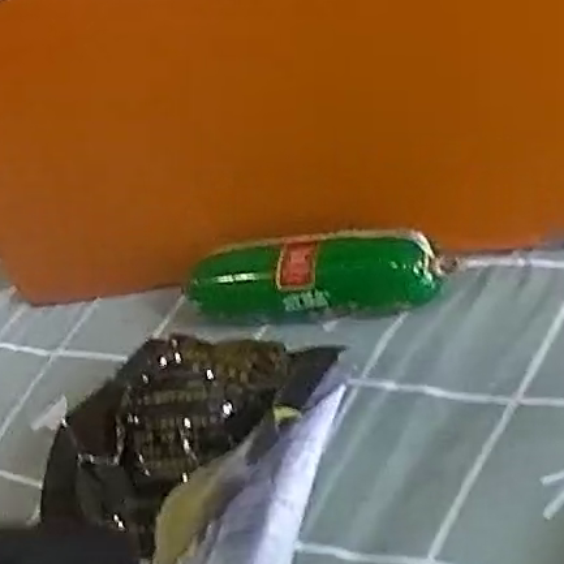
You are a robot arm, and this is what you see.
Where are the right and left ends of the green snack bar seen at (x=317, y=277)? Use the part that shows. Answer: (x=450, y=264) and (x=186, y=294)
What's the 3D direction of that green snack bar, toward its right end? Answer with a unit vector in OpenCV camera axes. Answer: [0.85, -0.07, -0.52]
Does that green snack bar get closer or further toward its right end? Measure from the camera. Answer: closer
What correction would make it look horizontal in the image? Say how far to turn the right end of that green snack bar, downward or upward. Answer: turn it downward by 6 degrees
